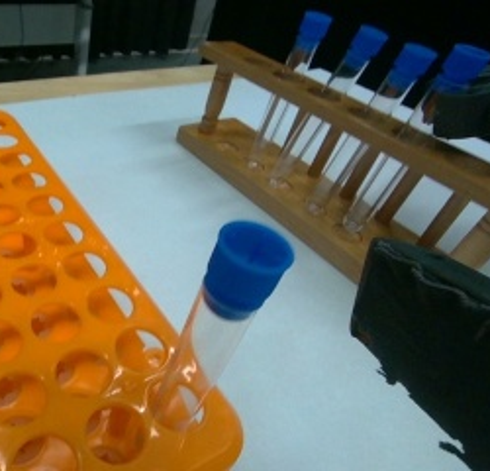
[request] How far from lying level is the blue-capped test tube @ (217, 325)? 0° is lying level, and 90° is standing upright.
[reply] 88°
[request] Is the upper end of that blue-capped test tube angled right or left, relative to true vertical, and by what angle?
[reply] 1° right
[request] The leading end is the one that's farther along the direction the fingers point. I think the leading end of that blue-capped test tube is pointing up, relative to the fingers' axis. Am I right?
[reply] no
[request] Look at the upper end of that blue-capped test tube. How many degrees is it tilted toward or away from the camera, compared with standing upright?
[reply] 2° away
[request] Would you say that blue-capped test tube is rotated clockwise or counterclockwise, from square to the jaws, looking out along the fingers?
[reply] clockwise
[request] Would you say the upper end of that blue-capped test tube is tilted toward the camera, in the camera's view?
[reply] yes
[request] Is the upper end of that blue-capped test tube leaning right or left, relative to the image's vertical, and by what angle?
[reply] 27° right
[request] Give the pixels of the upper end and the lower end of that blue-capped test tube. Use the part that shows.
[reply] (266, 227) and (166, 426)
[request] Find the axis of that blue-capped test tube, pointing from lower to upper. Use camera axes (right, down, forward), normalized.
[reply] [0.34, -0.76, -0.55]
